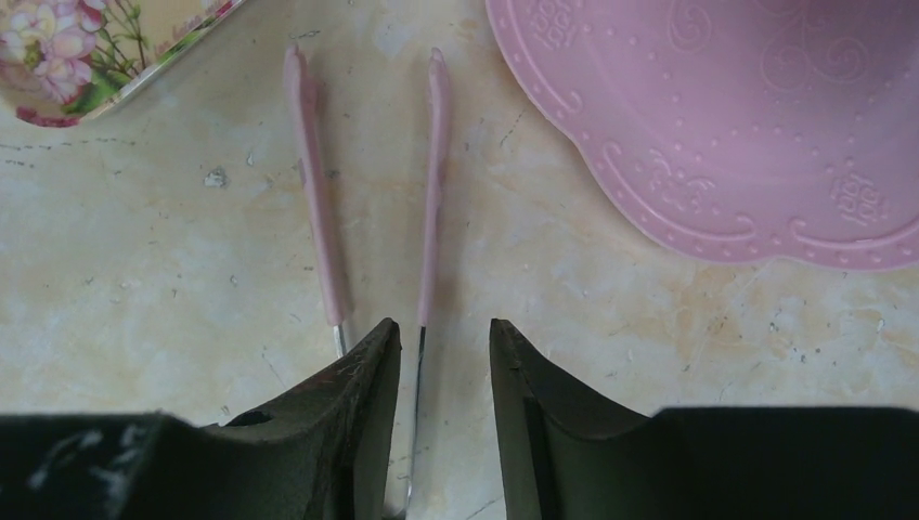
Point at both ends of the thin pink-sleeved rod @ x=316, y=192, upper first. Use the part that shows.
x=292, y=44 and x=338, y=325
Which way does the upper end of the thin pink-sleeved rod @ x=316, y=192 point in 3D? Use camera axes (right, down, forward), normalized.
(-0.14, -0.99, -0.09)
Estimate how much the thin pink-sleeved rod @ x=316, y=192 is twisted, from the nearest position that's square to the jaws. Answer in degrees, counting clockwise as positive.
-11
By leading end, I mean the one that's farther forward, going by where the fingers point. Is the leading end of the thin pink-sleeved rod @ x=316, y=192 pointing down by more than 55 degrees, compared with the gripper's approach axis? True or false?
false
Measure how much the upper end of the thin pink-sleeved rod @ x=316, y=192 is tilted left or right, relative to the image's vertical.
left by 9 degrees
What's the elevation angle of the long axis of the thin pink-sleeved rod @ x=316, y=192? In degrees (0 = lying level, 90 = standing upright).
2 degrees
